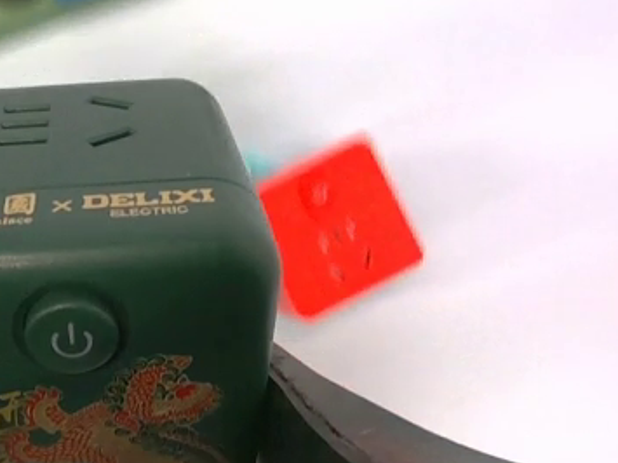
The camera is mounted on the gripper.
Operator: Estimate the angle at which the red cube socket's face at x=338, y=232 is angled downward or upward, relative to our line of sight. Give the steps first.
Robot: Normal (right, down, forward): x=0.26, y=0.00, z=-0.97
Result: 0°
